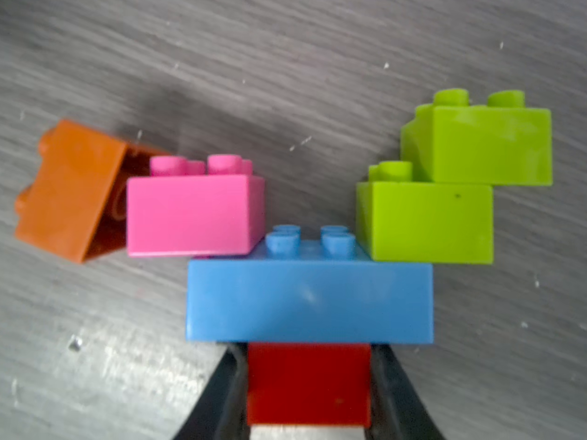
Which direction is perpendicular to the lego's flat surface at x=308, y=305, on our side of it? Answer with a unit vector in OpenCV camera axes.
(-0.09, 0.11, -0.99)
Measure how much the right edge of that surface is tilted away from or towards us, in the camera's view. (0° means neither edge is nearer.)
Towards us by 2 degrees.
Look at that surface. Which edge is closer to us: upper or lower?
The upper edge.
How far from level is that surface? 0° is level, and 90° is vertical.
1 degree.
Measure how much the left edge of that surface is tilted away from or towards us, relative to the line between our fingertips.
0 degrees.
